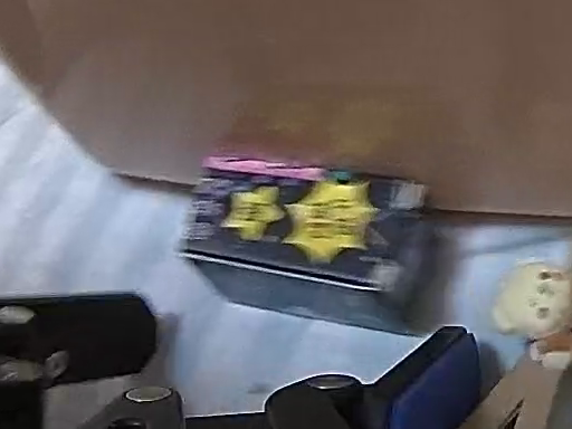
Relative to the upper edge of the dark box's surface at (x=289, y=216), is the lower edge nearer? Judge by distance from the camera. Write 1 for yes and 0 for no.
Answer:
1
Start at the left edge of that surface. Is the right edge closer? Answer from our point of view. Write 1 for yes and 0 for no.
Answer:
1
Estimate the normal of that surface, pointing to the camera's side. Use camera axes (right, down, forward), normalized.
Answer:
[-0.44, -0.40, -0.80]
